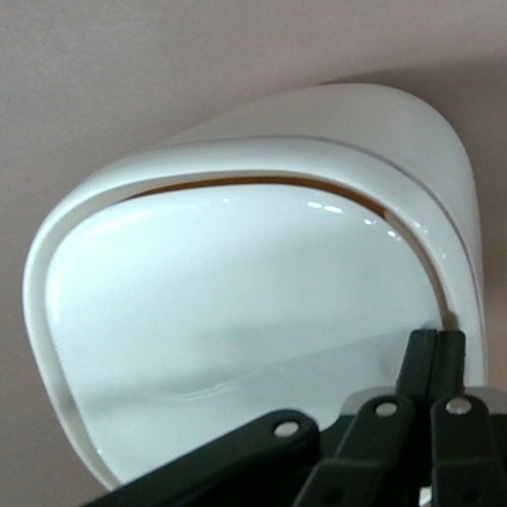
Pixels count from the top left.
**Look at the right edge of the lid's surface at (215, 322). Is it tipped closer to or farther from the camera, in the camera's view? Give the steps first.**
Normal (right, down, forward): [-0.35, 0.45, -0.82]
Result: Closer to the camera

